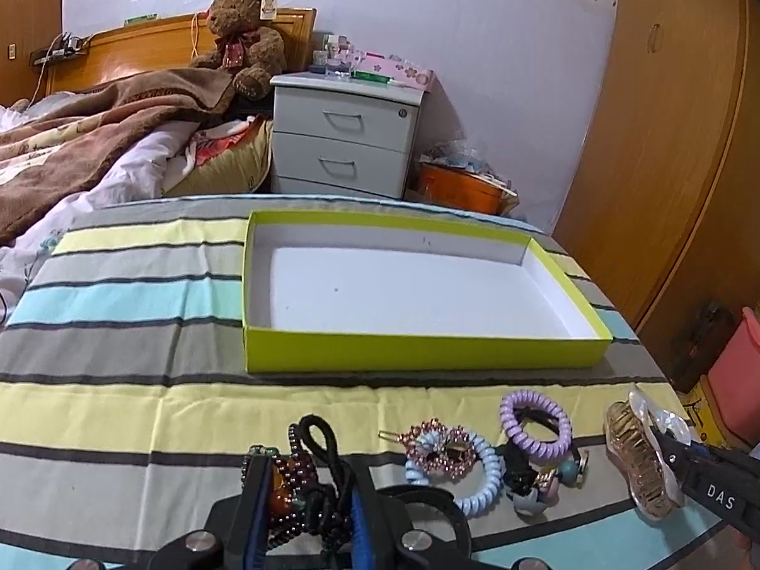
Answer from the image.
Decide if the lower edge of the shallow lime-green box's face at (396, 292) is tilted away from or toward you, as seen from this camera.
Toward me
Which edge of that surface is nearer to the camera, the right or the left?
The left edge
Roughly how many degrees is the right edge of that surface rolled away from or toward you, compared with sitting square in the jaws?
Away from me by 4°
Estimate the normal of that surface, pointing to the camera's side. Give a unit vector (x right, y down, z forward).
[0.21, -0.80, -0.56]
